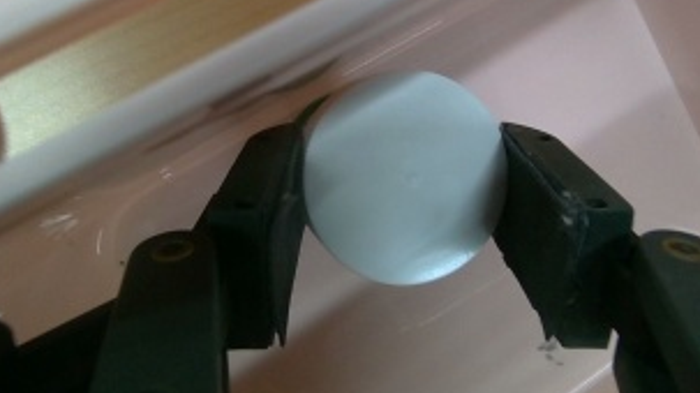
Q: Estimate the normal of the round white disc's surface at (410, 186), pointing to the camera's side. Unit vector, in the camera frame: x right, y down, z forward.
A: (0.09, 0.08, -0.99)
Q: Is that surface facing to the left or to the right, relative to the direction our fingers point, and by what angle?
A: to the right by 6°
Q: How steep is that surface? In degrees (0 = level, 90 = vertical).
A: 6°
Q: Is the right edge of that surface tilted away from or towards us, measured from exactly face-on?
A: away from us
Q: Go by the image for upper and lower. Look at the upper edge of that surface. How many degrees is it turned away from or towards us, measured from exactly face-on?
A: towards us by 3°
